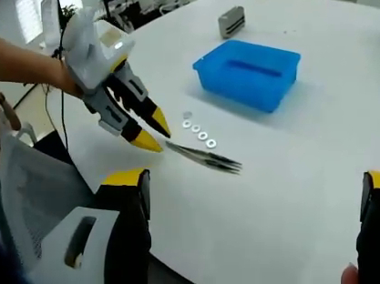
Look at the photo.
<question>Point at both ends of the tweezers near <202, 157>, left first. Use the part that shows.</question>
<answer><164, 143> and <241, 169></answer>
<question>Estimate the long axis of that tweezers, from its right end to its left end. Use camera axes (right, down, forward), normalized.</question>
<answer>(-0.82, -0.26, 0.52)</answer>
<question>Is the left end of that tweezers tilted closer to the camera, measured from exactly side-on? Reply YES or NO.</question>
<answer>NO</answer>
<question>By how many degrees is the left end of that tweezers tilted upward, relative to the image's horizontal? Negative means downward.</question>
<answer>19</answer>
